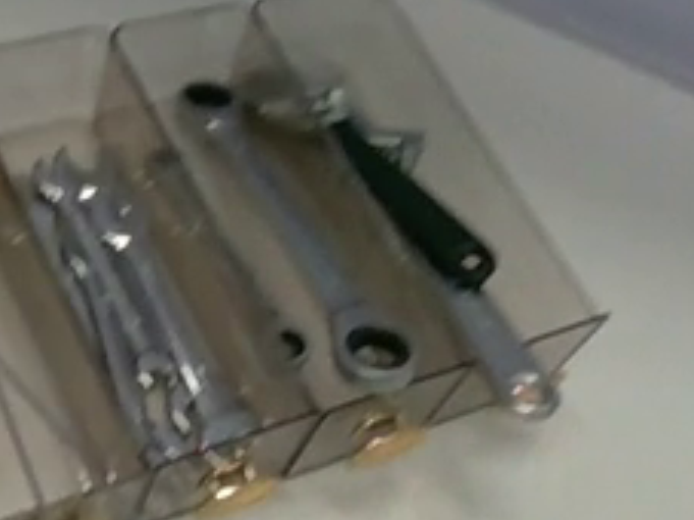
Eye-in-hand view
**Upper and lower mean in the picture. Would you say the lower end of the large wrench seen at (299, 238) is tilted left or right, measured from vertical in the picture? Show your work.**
Ends: lower (398, 390); upper (196, 80)
Result: Right

